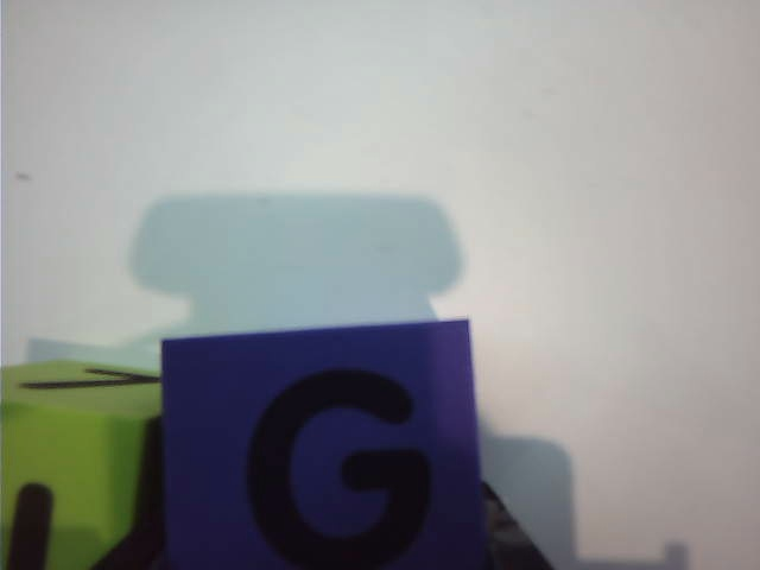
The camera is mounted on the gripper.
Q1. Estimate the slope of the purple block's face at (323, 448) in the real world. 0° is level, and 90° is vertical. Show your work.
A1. Normal (right, down, forward): (0.01, -0.05, -1.00)
Up: (-0.06, -0.04, -1.00)
Result: 4 degrees

